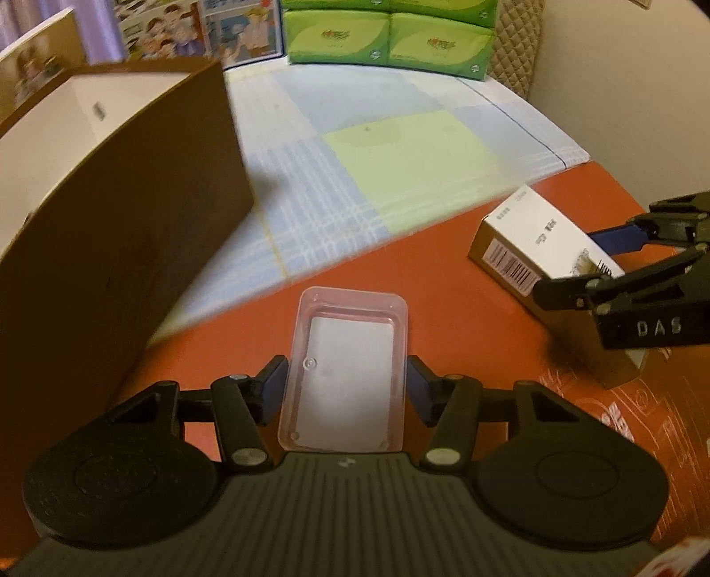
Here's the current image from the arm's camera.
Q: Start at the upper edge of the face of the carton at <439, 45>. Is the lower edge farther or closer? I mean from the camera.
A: farther
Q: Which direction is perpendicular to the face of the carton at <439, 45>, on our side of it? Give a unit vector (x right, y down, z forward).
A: [-0.08, 0.88, -0.47]
